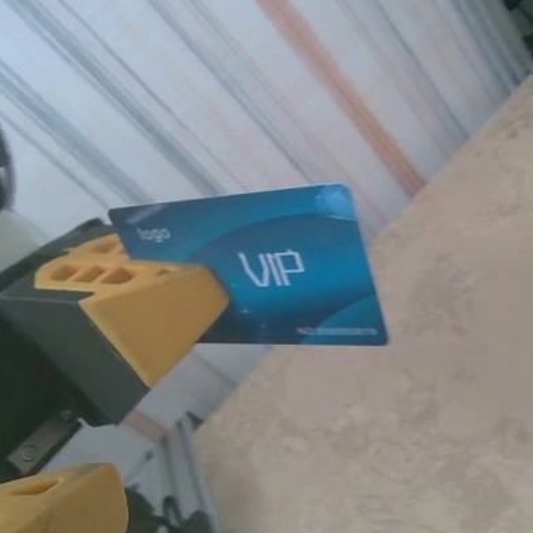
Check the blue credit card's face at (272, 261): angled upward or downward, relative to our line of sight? down
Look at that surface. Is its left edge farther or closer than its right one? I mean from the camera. farther
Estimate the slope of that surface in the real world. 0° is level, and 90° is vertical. 75°
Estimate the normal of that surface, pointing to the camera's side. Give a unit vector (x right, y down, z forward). [-0.48, 0.46, -0.74]
